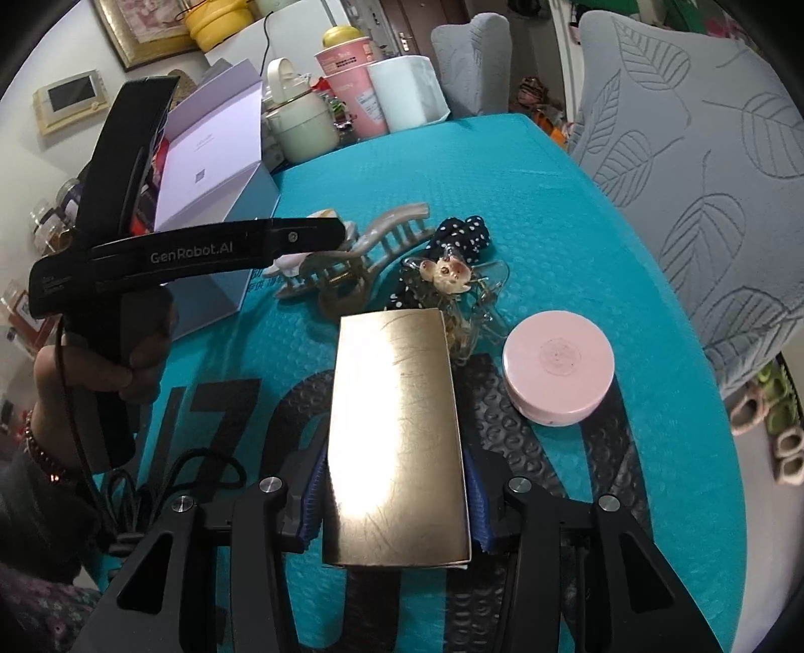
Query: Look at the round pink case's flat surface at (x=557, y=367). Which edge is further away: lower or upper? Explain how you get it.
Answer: Normal (right, down, forward): [-0.32, -0.57, -0.76]
Result: Upper.
